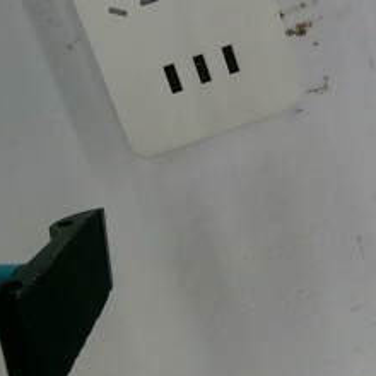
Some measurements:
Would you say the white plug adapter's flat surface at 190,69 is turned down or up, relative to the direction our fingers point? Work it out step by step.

Normal (right, down, forward): x=0.07, y=0.06, z=-1.00
Fingers: x=0.08, y=-0.27, z=0.96
Result: up

